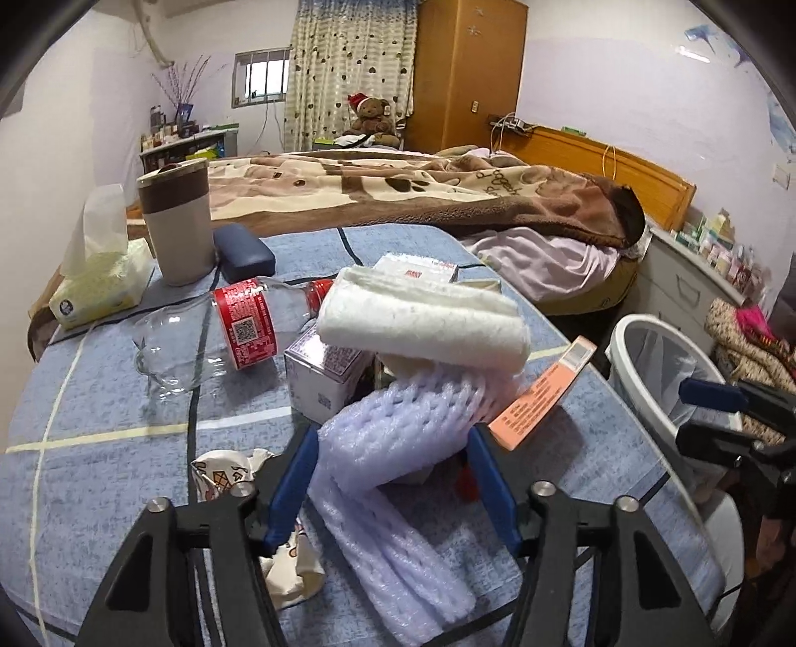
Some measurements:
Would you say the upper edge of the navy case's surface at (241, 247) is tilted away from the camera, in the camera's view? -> Yes
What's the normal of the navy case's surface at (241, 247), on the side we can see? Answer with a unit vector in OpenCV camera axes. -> [0.15, -0.75, -0.64]
